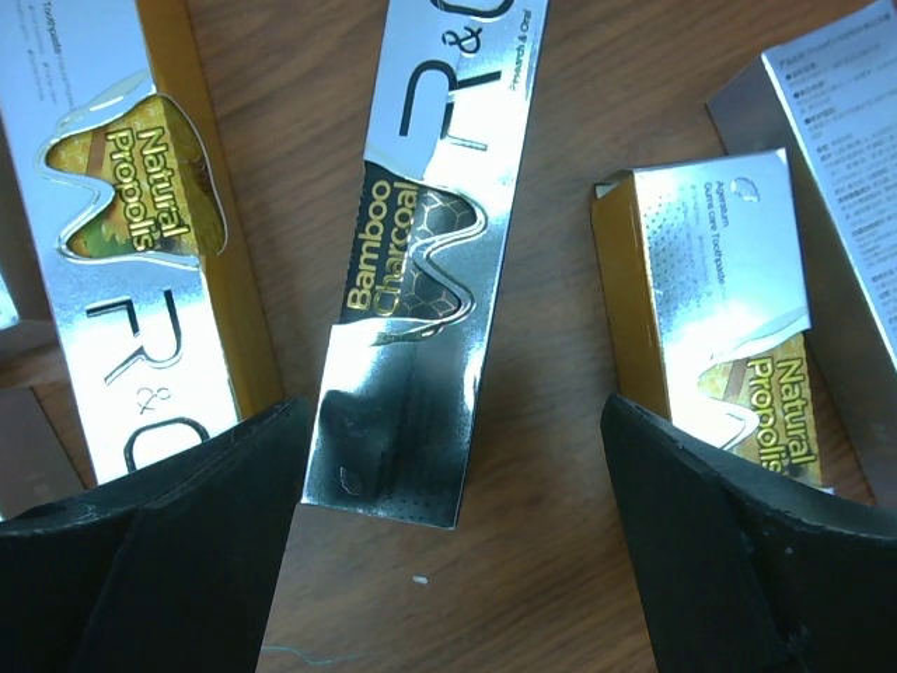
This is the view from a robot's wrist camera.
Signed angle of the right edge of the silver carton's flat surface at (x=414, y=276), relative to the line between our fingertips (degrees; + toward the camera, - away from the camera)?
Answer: 2
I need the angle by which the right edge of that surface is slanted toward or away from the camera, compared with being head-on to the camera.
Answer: Toward the camera by 6°.
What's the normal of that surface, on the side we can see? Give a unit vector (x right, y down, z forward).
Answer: [-0.05, -0.02, -1.00]
